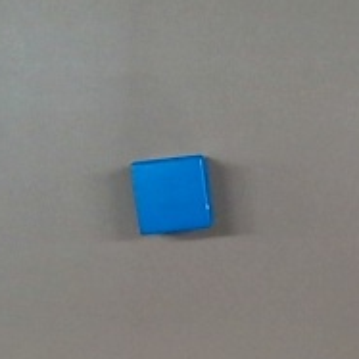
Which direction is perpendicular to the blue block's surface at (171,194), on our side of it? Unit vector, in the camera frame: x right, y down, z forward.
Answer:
[-0.14, -0.04, -0.99]
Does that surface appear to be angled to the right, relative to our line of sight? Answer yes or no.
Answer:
No
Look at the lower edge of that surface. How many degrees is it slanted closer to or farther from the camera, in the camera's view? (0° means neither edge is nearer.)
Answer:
1° closer
